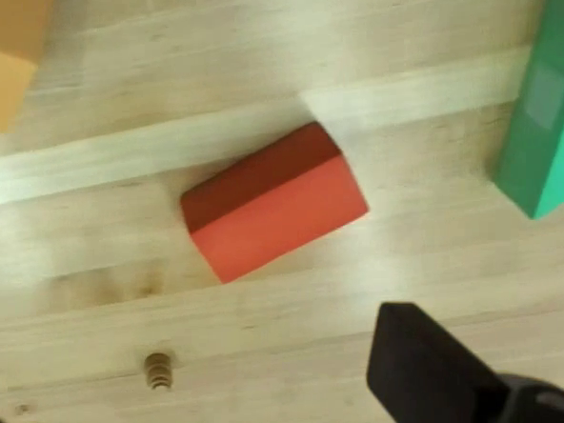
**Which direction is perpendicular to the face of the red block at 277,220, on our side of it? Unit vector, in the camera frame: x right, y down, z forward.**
(0.21, 0.50, -0.84)

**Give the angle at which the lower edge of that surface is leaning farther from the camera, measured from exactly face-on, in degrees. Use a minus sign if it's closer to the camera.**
32

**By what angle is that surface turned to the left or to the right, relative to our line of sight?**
Right by 14 degrees.

